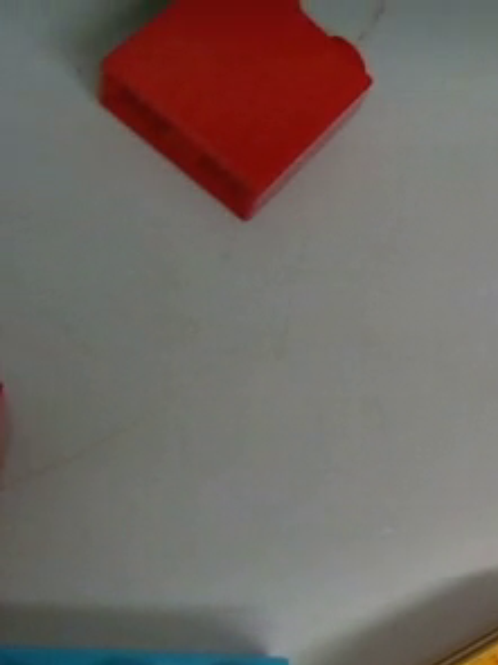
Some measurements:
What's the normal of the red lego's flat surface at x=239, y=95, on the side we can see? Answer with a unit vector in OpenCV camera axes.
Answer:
[0.17, -0.25, -0.95]
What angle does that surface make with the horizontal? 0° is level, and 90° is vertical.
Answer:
1 degree
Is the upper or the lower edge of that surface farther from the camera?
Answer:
upper
